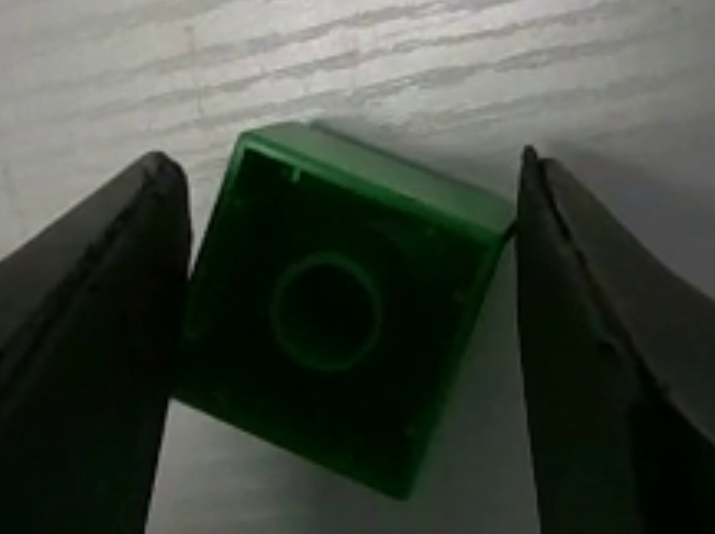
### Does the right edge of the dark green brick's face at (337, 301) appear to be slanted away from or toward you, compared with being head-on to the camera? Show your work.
Normal (right, down, forward): [-0.15, 0.11, -0.98]
Result: Toward.

